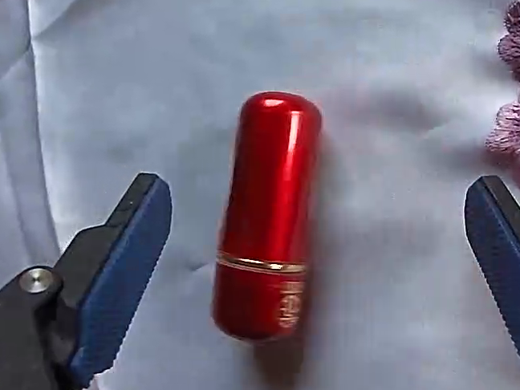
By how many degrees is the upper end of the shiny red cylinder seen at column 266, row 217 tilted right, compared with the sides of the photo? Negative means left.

7

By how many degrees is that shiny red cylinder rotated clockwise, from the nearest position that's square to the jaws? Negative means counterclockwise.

8

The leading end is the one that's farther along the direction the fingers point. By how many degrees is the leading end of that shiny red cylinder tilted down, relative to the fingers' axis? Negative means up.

-57

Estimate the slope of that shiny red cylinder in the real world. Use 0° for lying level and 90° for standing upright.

2 degrees

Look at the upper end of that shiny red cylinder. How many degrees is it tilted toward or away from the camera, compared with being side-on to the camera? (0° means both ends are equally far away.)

2 degrees toward the camera

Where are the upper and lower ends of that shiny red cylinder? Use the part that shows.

column 282, row 92 and column 251, row 340

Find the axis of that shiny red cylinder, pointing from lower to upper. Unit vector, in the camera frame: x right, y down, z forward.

[0.13, -0.99, 0.00]

